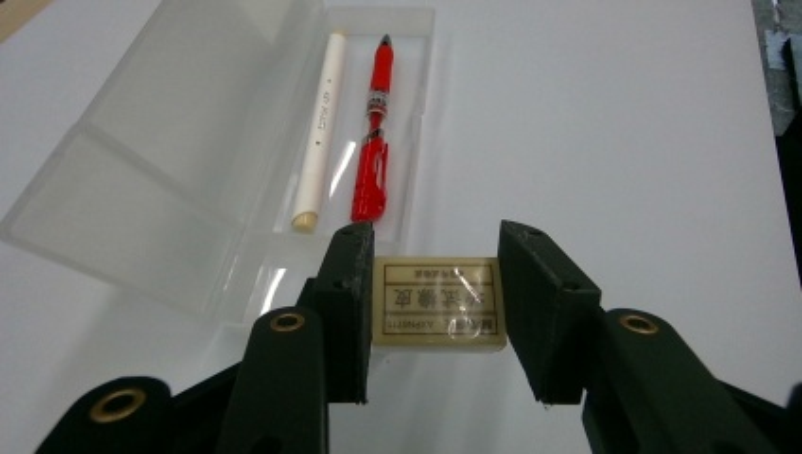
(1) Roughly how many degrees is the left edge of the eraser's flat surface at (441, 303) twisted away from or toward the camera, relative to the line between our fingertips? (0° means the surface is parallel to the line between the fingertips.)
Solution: Away from the camera by 1°
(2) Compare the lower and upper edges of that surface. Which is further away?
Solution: The upper edge
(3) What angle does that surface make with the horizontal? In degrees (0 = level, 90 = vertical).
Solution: 6°
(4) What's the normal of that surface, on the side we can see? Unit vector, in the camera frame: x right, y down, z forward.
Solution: x=-0.02, y=-0.41, z=-0.91
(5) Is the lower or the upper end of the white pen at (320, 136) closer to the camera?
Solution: The lower end
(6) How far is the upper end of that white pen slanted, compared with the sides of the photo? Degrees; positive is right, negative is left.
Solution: 11
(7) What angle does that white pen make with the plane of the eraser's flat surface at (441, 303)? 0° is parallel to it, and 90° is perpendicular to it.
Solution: 6°
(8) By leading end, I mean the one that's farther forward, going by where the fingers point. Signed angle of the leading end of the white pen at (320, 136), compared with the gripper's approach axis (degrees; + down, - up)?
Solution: -43
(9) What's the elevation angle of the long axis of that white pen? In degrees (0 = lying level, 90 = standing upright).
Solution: 0°
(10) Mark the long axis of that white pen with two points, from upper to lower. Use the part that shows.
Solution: (340, 32) and (302, 232)
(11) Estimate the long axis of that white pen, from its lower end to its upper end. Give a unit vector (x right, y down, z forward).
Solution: x=0.04, y=-0.87, z=0.50
